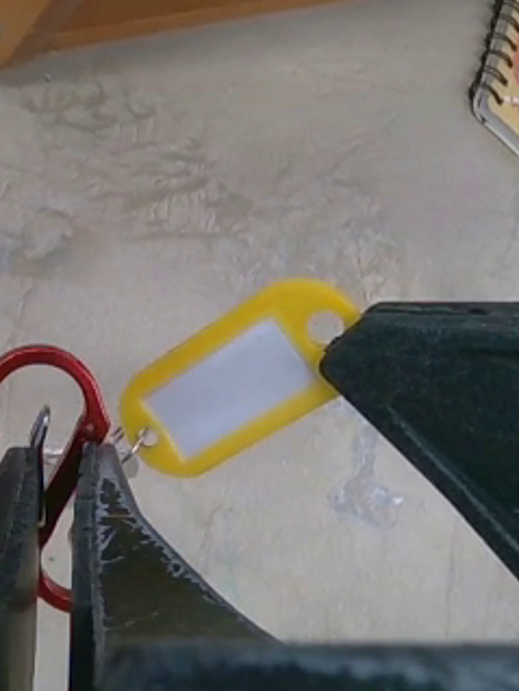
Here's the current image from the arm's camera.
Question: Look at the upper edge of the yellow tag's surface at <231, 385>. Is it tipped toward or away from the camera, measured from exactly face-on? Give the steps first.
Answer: Normal (right, down, forward): x=-0.19, y=0.20, z=-0.96
Result: toward

